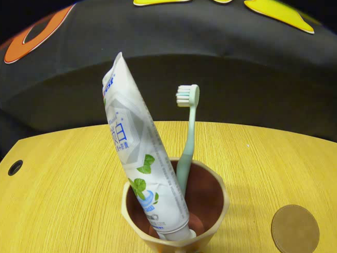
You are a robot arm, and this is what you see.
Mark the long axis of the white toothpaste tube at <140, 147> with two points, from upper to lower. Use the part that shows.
<112, 54> and <179, 242>
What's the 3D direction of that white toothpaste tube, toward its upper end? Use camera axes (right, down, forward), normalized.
[-0.29, -0.95, 0.11]
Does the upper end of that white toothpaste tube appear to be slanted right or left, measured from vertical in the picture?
left
